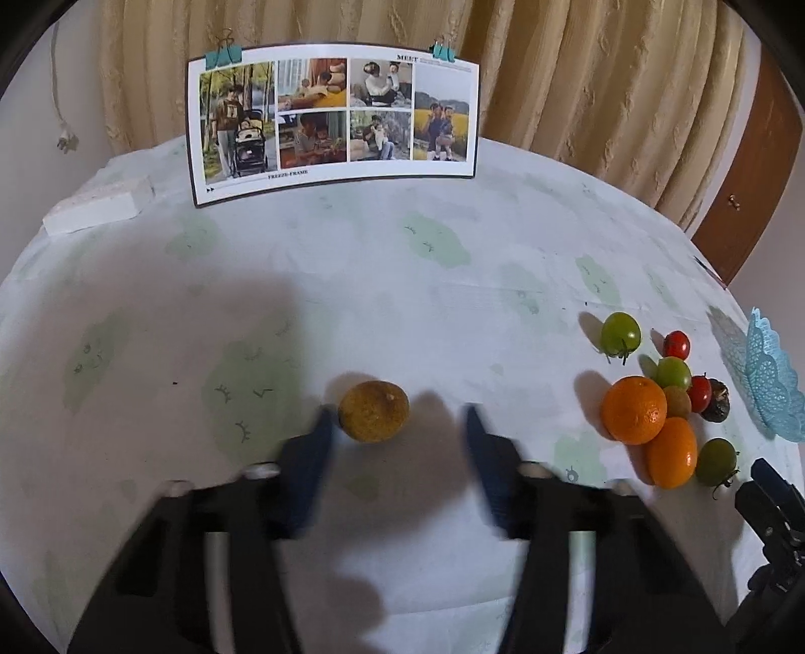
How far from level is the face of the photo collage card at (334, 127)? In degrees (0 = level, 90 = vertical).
72 deg
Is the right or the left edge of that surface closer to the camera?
left
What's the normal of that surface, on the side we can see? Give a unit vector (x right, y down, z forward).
[0.42, 0.52, -0.74]
